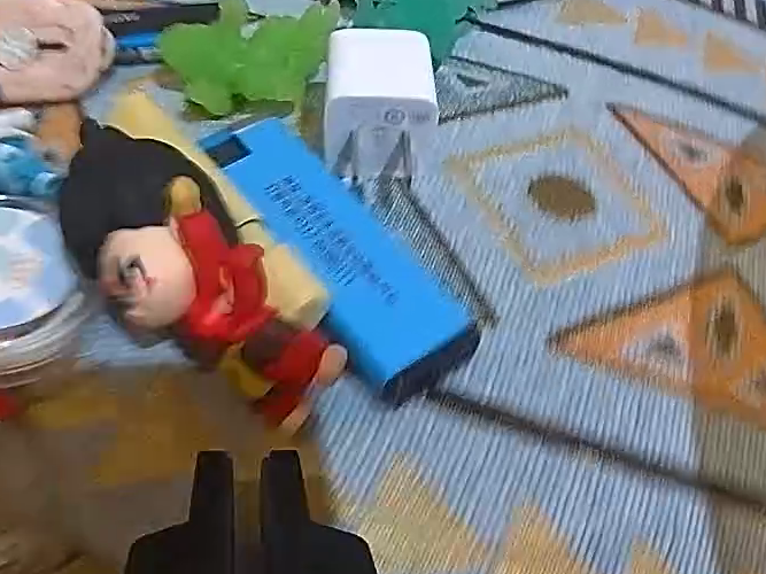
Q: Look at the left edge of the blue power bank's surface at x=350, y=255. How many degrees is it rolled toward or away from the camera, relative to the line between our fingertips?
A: Away by 8°
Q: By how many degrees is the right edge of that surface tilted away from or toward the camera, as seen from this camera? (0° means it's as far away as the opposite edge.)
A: 0°
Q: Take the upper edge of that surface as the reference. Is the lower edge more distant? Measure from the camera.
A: No
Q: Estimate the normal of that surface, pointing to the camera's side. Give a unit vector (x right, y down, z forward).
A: (0.04, -0.54, -0.84)
